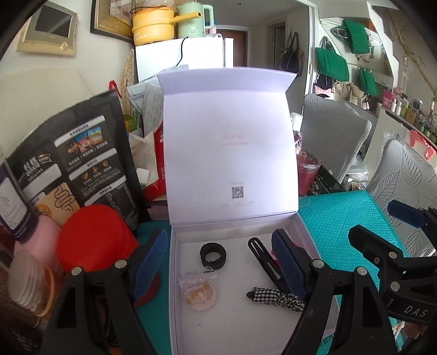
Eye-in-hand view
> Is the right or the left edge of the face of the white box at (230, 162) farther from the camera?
Right.
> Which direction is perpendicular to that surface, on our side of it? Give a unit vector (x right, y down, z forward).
[0.08, 0.00, -1.00]
